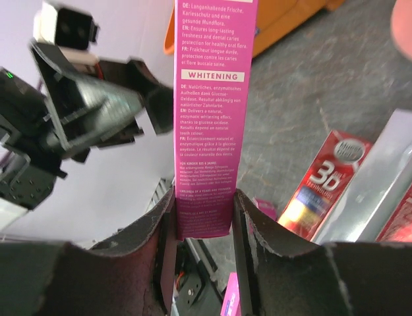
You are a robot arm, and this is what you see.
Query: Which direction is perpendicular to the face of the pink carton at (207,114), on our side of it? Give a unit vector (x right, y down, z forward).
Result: x=0.18, y=0.41, z=-0.89
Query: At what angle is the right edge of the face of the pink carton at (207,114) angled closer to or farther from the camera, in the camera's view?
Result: 11 deg farther from the camera.
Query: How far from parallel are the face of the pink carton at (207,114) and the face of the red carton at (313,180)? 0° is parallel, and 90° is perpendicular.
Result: 80 deg.
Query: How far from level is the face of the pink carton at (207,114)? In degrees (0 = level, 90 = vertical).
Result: 80 deg.
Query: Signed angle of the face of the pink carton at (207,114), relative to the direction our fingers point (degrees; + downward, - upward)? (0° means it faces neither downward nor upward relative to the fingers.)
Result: -25
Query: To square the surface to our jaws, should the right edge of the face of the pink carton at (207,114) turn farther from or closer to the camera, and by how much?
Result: Turn it 11 deg closer to the camera.
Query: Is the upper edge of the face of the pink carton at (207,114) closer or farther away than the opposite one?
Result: Closer.
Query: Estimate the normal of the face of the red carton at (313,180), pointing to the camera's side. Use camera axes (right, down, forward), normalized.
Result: x=-0.82, y=-0.29, z=-0.49
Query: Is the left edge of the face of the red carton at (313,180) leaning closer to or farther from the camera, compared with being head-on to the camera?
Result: Farther from the camera.
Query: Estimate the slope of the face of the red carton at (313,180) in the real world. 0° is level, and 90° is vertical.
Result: 1 deg.
